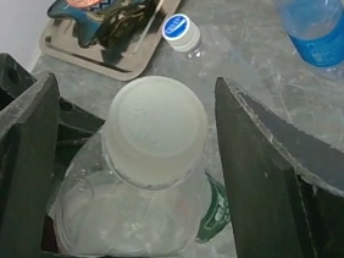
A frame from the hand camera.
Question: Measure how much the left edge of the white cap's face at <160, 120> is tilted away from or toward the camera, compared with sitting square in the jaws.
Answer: 0 degrees

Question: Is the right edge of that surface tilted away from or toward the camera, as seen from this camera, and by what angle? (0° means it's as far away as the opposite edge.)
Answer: Away by 2 degrees

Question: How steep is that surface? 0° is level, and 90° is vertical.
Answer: 30 degrees

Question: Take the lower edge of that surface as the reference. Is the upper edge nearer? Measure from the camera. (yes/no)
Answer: No

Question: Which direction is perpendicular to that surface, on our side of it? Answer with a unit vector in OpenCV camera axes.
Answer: [0.05, -0.35, -0.94]

